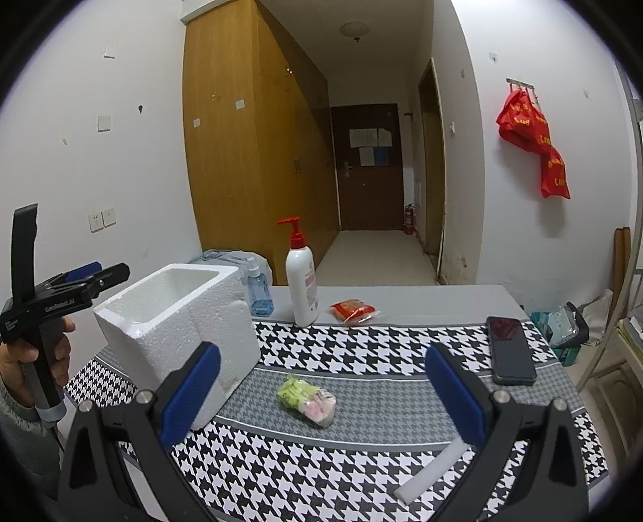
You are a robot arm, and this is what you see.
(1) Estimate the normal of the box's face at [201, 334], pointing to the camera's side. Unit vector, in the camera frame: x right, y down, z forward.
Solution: x=0.93, y=0.04, z=-0.35
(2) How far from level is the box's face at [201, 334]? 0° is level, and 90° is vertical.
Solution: 90°
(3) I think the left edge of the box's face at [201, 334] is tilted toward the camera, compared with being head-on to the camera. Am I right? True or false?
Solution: true
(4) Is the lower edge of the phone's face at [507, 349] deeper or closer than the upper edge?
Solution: closer
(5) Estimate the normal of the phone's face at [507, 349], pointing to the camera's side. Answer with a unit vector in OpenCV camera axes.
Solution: x=-0.10, y=-0.93, z=-0.36
